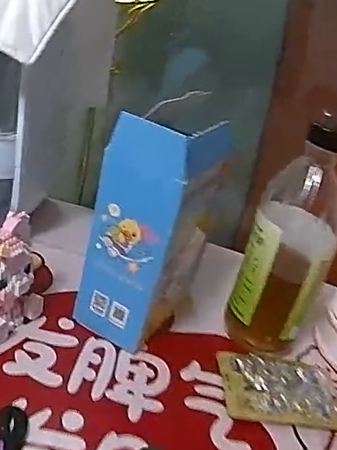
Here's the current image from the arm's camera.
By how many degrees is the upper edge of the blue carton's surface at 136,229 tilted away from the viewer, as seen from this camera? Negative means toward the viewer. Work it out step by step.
Normal (right, down, forward): [-0.43, 0.29, -0.85]
Result: -20
